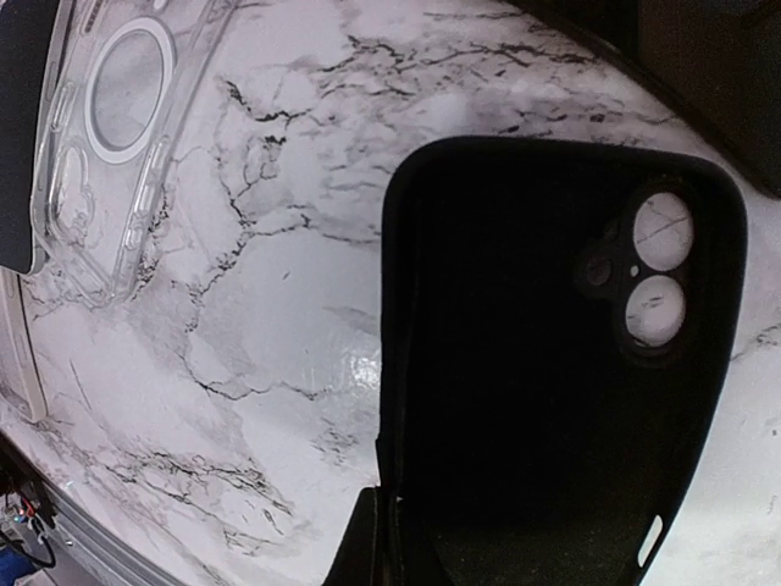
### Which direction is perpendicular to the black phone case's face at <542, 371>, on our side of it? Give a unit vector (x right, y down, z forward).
x=-0.29, y=0.21, z=-0.94

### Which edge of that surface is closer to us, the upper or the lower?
upper

